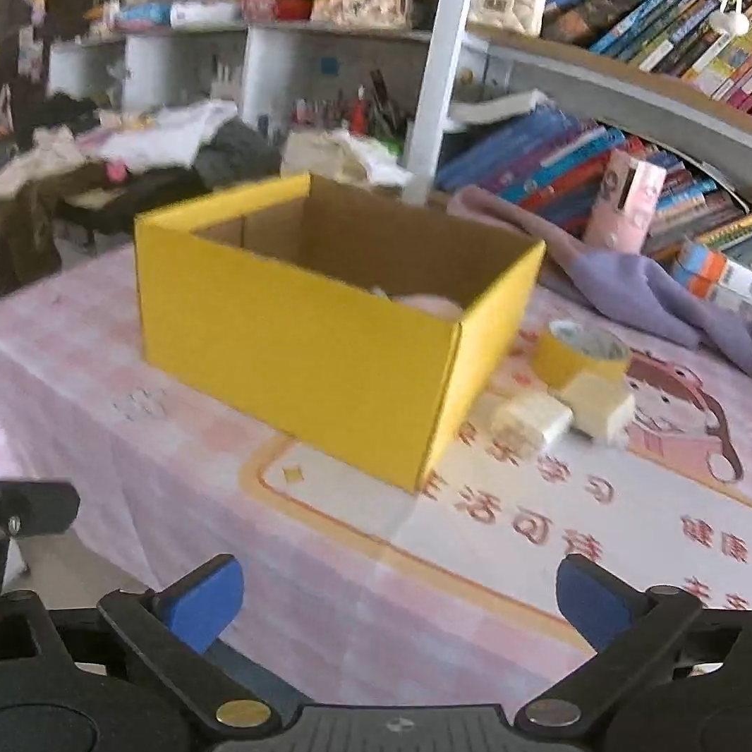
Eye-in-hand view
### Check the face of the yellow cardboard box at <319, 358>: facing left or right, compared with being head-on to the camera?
Left

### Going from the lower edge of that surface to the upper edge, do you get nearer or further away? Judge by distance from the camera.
Nearer

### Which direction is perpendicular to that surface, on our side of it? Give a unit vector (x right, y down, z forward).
x=-0.46, y=0.44, z=-0.77

